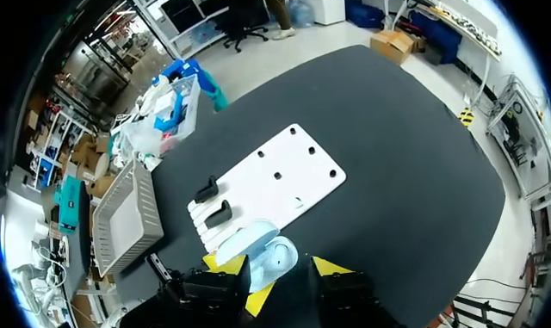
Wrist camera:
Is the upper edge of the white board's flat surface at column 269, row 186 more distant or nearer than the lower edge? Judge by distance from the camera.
More distant
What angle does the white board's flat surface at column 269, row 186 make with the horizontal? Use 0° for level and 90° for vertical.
1 degree
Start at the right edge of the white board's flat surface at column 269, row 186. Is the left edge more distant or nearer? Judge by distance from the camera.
More distant
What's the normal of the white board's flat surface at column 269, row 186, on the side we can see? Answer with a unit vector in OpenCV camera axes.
x=-0.24, y=-0.41, z=-0.88
